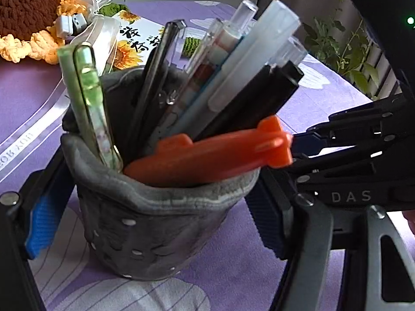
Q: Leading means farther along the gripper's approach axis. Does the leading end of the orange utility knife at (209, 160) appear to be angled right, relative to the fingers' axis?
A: no
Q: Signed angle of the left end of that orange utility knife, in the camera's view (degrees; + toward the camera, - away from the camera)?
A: -27
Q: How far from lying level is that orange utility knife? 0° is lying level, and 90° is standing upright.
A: 40 deg
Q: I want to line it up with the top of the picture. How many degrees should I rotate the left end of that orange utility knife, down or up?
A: turn it 13 deg up
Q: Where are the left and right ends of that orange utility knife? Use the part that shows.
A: (124, 176) and (292, 137)
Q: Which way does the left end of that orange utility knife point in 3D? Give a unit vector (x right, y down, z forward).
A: (-0.89, 0.20, 0.41)
